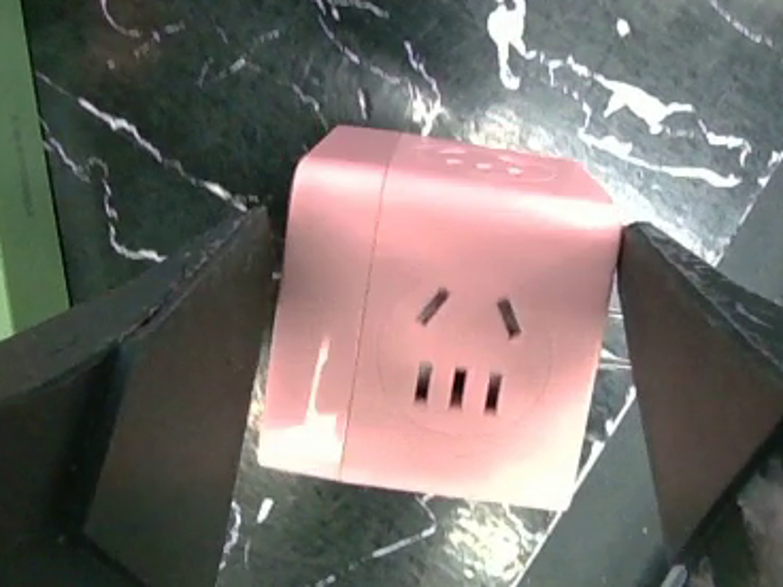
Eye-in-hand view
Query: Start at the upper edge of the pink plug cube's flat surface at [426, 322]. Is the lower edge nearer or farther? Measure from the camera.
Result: farther
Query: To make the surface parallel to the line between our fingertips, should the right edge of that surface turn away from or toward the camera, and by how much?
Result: turn it toward the camera by 2 degrees
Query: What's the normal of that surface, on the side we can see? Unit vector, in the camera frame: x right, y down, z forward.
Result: x=-0.04, y=0.22, z=-0.97
